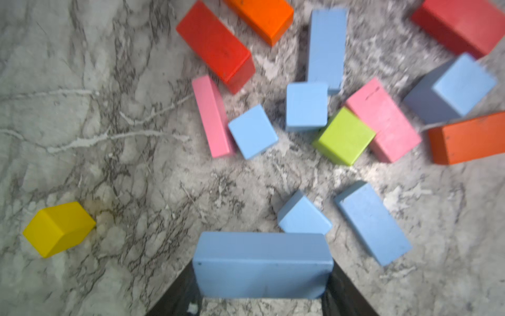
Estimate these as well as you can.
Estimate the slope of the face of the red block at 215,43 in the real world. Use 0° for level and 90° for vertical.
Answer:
3°
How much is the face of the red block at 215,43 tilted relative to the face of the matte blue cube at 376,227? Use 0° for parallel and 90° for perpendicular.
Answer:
3°
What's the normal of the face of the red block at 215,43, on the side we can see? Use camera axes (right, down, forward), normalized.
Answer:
[-0.07, 0.00, -1.00]
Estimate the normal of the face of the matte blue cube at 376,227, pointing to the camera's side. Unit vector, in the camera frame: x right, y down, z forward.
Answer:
[-0.12, 0.02, -0.99]
